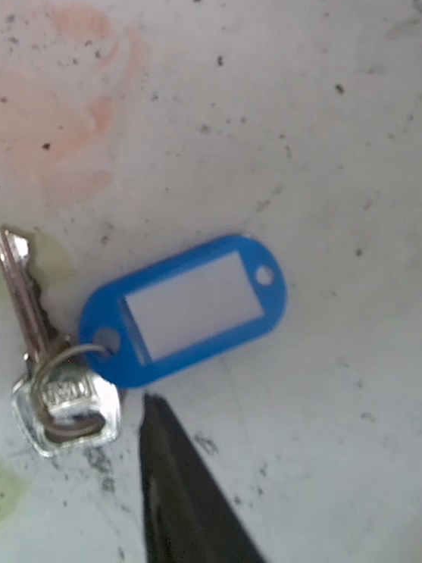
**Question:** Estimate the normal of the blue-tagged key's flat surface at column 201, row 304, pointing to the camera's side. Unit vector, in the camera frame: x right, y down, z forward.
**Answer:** [0.31, 0.37, -0.88]

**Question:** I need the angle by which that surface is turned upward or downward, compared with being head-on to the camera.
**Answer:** downward by 25°

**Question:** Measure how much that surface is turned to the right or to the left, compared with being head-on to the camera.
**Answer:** to the right by 18°

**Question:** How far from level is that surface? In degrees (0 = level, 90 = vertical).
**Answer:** 0°

